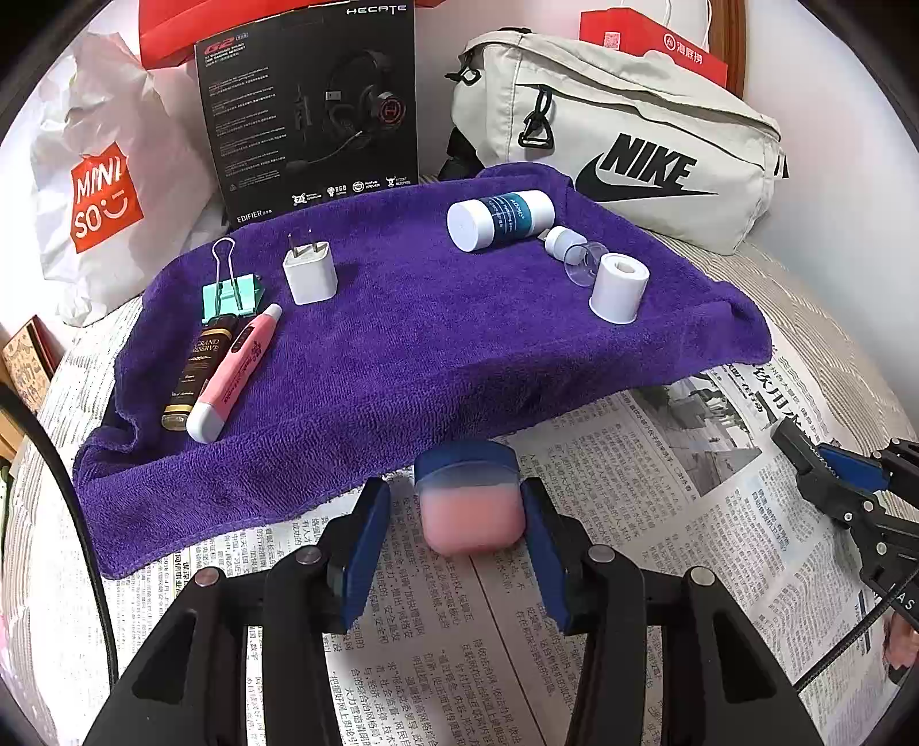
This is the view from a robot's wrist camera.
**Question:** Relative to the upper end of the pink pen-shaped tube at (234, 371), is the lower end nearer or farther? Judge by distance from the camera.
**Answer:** nearer

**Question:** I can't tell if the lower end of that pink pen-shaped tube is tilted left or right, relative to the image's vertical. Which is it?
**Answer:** left

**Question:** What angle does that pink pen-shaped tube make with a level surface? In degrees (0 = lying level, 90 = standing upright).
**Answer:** 2 deg

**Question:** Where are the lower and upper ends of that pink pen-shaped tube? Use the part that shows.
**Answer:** (196, 441) and (278, 304)

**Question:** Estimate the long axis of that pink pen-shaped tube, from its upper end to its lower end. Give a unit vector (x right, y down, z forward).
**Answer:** (-0.12, 0.74, -0.66)

